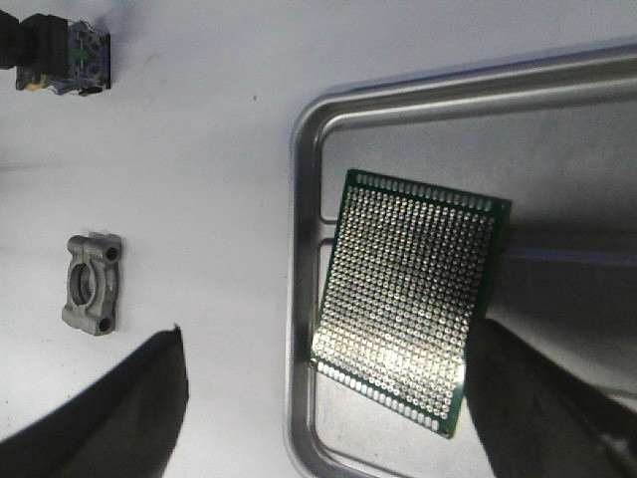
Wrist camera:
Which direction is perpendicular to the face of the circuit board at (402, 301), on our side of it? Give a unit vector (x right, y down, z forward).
[-0.58, 0.02, -0.81]
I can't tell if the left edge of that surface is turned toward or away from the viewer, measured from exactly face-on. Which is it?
away
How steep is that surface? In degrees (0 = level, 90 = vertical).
1°
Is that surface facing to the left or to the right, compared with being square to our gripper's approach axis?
left
